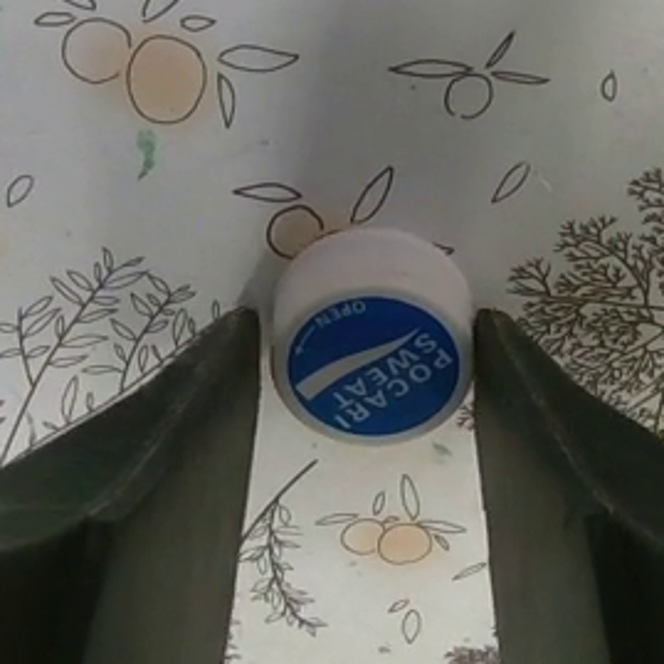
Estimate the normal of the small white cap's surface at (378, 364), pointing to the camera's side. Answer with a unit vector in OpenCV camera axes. (-0.02, 0.59, -0.81)
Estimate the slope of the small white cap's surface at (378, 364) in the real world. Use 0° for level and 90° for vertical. 1 degree
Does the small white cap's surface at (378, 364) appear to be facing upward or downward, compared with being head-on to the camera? Down
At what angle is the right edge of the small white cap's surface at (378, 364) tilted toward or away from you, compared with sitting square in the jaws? Away by 1 degree
